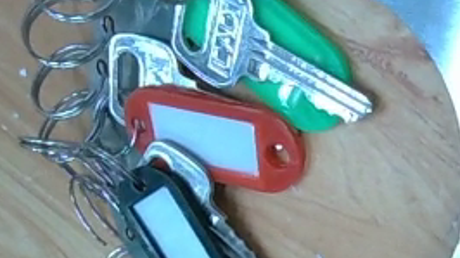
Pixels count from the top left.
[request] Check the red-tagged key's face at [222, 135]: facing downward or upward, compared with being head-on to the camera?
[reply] down
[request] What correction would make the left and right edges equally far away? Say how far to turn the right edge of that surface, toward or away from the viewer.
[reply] turn it away from the viewer by 35 degrees
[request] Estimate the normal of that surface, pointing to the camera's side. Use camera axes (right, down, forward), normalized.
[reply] x=-0.54, y=0.32, z=-0.78
